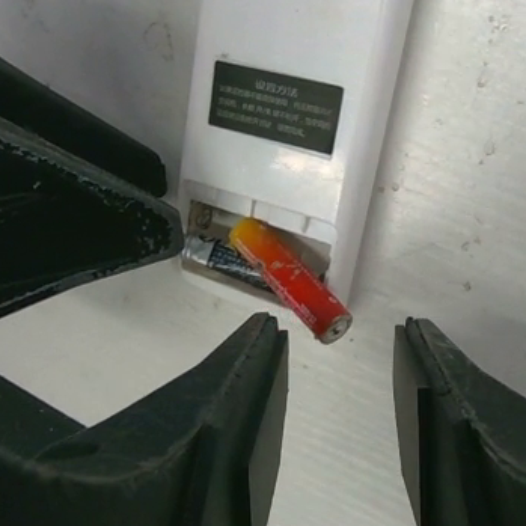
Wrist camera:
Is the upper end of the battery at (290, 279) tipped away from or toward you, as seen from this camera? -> Away from me
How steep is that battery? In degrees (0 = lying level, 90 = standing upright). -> 12 degrees
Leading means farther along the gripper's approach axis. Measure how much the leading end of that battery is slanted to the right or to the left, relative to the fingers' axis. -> To the left by 42 degrees
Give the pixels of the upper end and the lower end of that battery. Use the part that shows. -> (238, 222) and (342, 335)
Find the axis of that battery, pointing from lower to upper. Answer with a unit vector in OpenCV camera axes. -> [-0.61, -0.68, 0.42]
